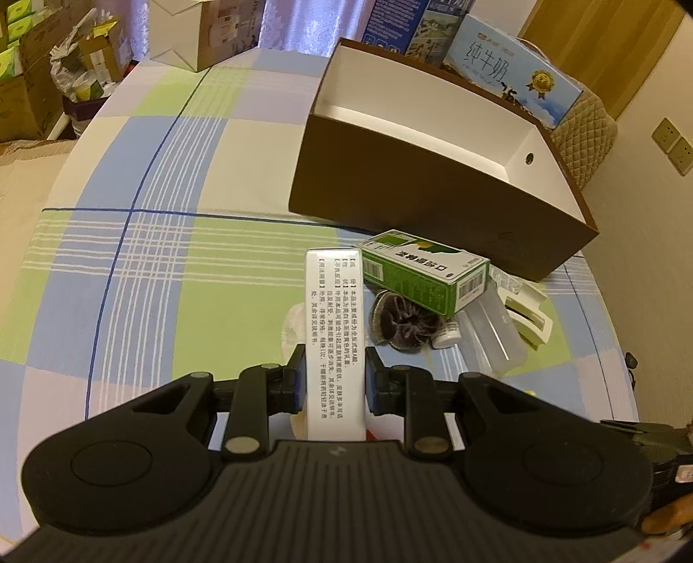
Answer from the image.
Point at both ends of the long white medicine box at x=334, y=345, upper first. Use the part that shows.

x=333, y=248 and x=335, y=441

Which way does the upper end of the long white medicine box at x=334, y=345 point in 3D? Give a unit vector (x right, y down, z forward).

(-0.02, -0.99, 0.15)

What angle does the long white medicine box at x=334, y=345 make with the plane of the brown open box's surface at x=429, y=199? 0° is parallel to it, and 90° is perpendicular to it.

67 deg

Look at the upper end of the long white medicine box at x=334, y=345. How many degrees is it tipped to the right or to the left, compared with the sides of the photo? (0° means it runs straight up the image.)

Left by 1 deg

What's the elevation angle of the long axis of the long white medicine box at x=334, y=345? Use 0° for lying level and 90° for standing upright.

20 deg

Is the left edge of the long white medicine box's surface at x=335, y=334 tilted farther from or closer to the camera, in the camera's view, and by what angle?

Closer by 1 deg

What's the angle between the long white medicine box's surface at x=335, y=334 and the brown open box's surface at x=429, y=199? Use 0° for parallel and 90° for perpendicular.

69 deg

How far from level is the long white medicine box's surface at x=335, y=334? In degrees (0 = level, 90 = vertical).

24 deg

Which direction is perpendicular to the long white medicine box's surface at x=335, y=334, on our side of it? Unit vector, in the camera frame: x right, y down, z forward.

(0.05, -0.16, -0.99)

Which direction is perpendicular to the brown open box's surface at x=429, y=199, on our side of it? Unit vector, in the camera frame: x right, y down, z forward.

(-0.10, 0.86, -0.51)

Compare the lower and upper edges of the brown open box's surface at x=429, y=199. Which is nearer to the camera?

Upper

